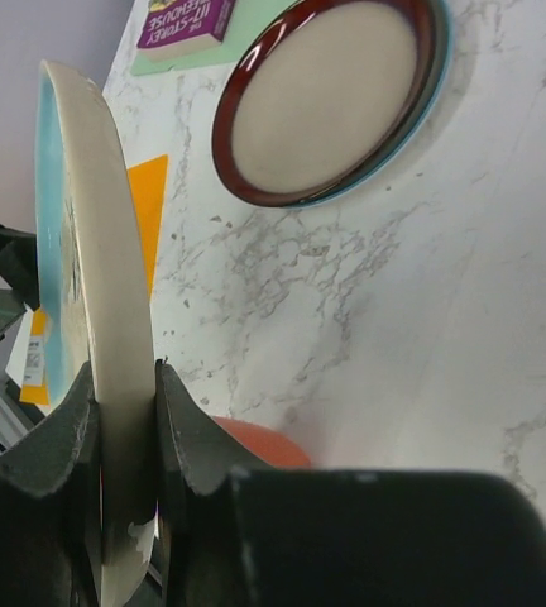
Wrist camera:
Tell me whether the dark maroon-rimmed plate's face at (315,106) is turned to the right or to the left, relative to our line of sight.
left
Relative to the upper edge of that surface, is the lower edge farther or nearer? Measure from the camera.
nearer
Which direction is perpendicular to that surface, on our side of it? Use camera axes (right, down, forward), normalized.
[-0.56, -0.24, -0.79]
